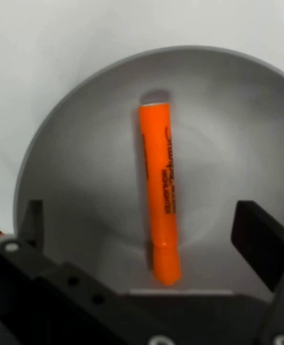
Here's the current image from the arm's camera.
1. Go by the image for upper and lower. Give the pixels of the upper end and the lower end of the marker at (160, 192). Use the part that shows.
(153, 103) and (168, 285)
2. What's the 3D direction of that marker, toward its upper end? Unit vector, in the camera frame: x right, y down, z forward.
x=-0.09, y=-0.96, z=-0.27
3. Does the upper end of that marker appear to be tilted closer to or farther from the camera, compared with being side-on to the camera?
Closer
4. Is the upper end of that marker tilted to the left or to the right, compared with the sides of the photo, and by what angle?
Left by 5 degrees
